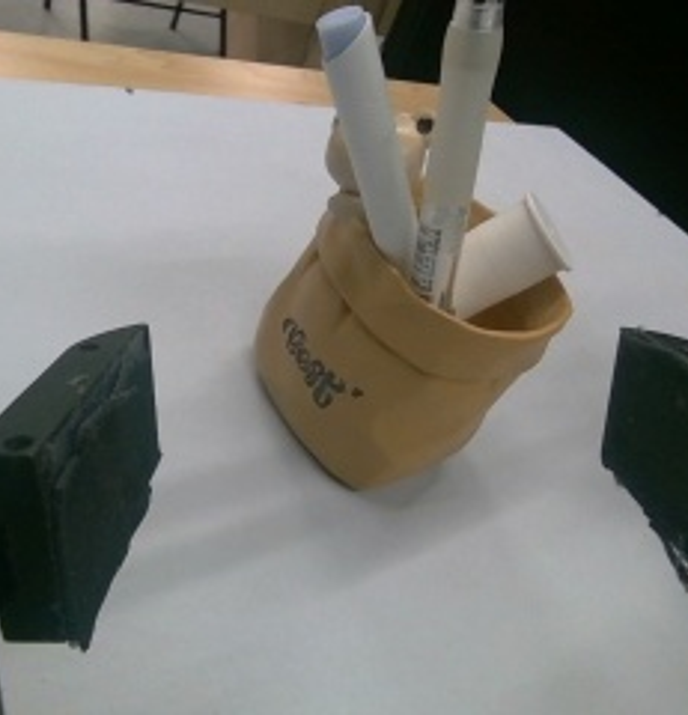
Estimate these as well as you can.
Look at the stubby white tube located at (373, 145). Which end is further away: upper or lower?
lower
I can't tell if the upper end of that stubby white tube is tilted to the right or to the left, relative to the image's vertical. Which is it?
left
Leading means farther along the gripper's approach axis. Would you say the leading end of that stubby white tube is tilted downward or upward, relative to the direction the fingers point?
down
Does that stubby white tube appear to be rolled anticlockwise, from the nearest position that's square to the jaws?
yes
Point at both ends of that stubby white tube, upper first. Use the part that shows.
(338, 9) and (404, 269)
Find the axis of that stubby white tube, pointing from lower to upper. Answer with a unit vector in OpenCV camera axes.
[-0.25, -0.65, -0.71]
